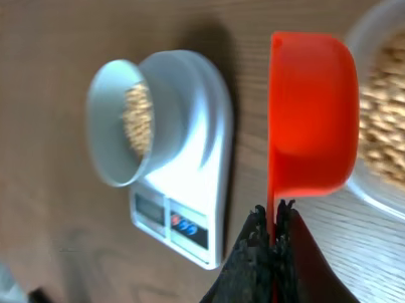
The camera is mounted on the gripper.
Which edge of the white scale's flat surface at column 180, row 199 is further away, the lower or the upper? the lower edge
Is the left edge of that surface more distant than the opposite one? yes
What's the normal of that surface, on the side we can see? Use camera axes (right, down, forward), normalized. (-0.75, 0.21, -0.63)
